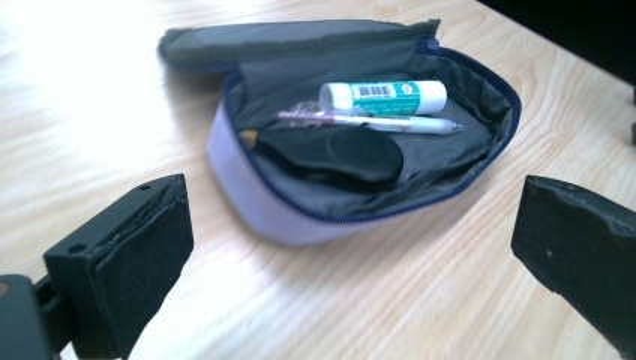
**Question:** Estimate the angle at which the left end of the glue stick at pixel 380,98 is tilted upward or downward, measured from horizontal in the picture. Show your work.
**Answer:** Ends: left 318,99; right 446,98
Result: 0°.

